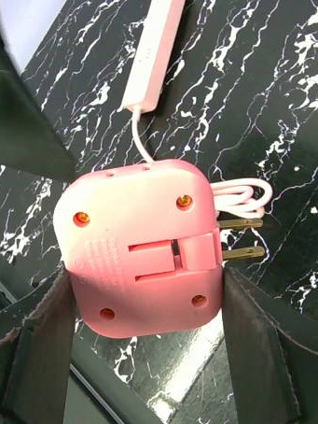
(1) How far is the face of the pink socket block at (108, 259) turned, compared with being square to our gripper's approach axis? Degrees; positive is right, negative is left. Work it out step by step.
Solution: Normal (right, down, forward): [0.03, 0.36, -0.93]
Fingers: [-0.01, -0.74, 0.68]
Result: 1
